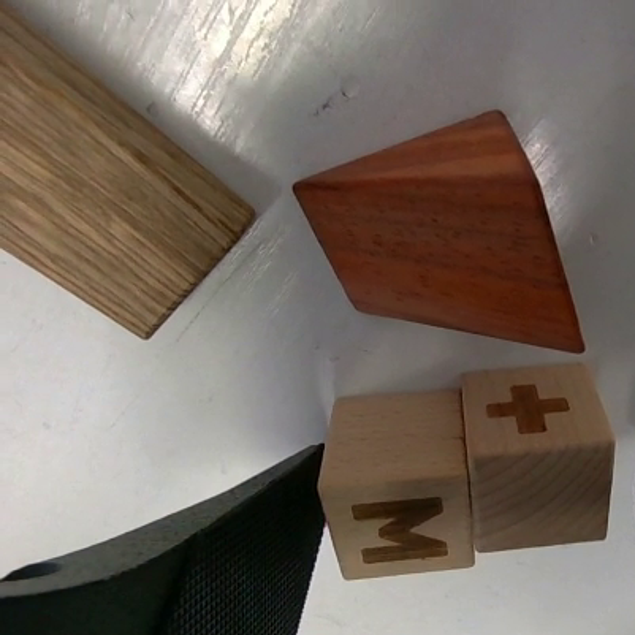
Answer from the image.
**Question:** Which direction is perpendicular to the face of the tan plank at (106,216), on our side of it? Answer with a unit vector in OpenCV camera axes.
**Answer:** [-0.14, 0.47, -0.87]

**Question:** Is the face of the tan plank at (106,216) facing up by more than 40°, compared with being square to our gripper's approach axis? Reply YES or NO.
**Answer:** NO

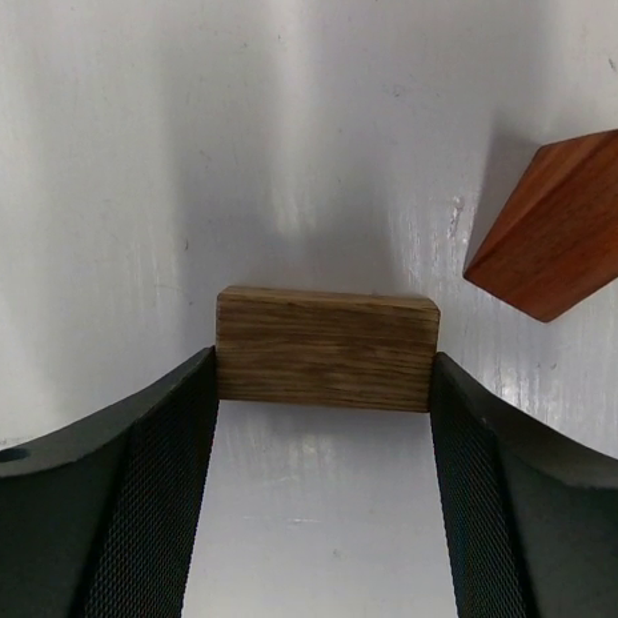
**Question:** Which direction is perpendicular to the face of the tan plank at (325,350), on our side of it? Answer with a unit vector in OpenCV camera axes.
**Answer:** [-0.08, 0.19, -0.98]

